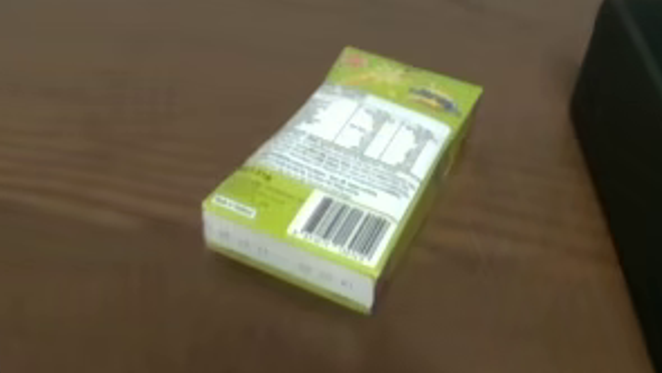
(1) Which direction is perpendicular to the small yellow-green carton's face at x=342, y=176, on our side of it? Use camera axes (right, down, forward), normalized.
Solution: x=0.09, y=-0.72, z=-0.69
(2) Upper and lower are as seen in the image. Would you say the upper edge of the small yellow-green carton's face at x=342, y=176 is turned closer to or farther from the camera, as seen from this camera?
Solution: Farther from the camera.
